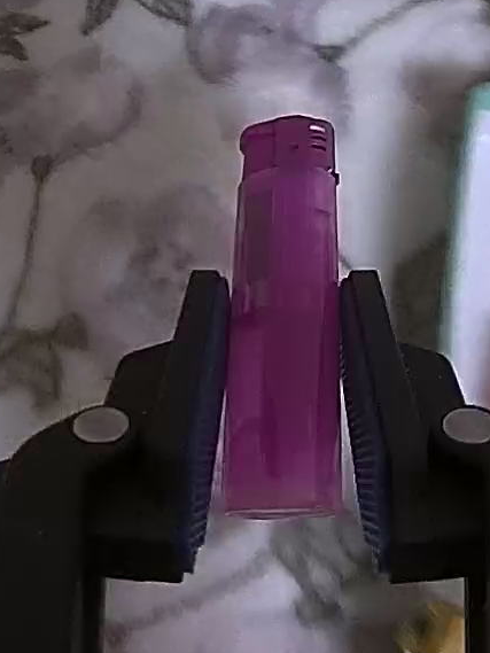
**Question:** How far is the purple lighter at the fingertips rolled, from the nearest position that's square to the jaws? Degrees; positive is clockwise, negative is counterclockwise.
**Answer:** 3

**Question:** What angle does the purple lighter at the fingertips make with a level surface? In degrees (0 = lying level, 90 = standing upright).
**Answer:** 3°

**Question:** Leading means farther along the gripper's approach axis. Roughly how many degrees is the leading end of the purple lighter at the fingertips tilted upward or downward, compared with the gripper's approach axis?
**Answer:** 46° up

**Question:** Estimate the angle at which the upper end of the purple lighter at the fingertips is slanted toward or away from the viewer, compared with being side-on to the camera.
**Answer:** 13° away

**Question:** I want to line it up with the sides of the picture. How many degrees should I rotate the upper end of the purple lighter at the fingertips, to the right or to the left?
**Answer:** Turn it 2° left

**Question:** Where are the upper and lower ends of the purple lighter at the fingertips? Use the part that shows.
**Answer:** (x=293, y=116) and (x=278, y=515)

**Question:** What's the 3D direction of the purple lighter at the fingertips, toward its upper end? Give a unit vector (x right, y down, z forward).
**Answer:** [0.06, -0.98, 0.20]

